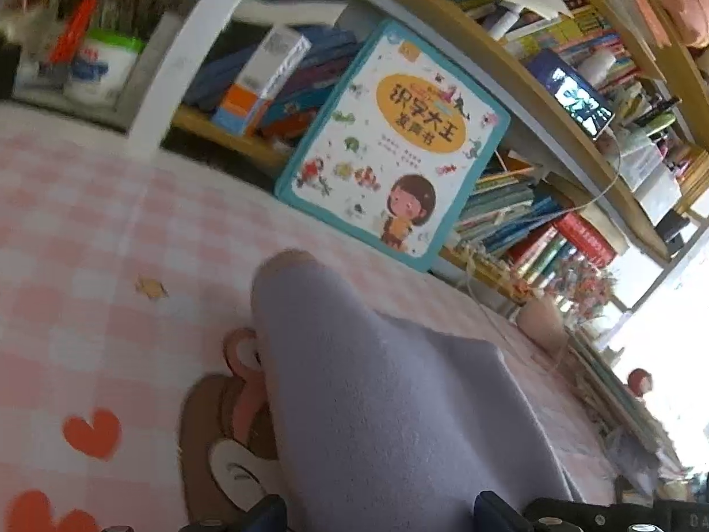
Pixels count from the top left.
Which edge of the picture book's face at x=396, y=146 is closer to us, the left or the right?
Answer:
left
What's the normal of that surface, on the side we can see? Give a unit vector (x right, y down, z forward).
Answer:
[0.37, 0.21, -0.90]
